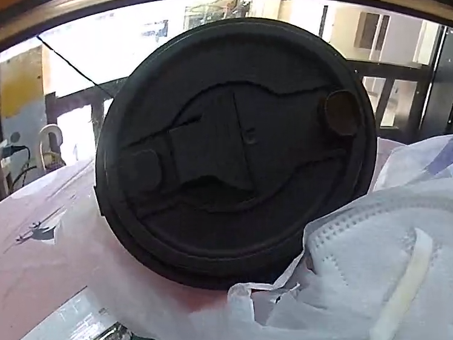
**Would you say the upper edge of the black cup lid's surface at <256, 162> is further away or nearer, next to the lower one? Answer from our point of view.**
further away

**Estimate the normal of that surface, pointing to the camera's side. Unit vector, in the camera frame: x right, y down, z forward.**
(0.07, -0.16, -0.98)

